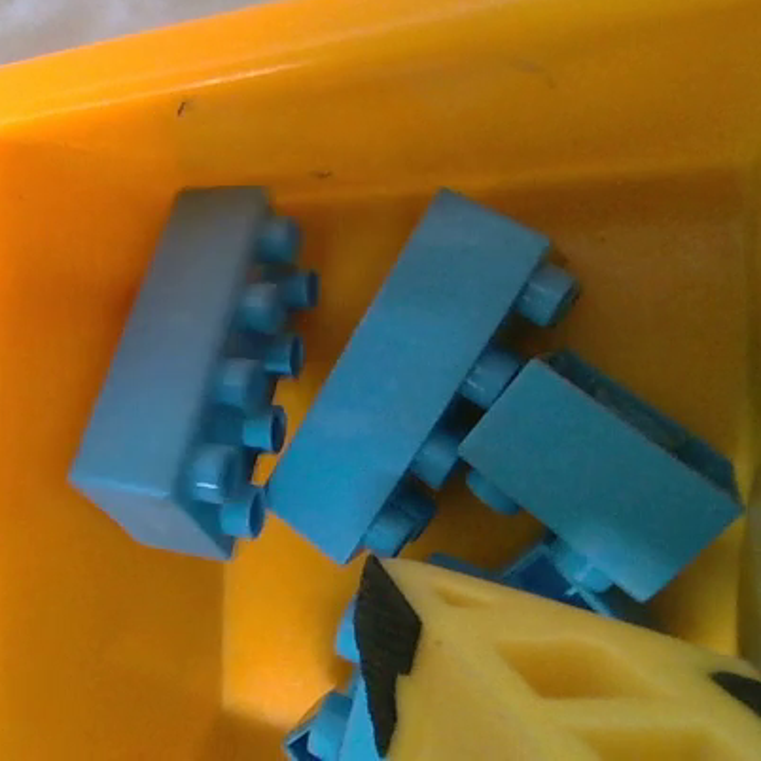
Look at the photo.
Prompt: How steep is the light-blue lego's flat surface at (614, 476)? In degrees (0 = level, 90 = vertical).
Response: 1°

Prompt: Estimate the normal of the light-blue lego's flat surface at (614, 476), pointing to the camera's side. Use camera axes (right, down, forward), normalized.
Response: (-0.29, 0.07, -0.96)

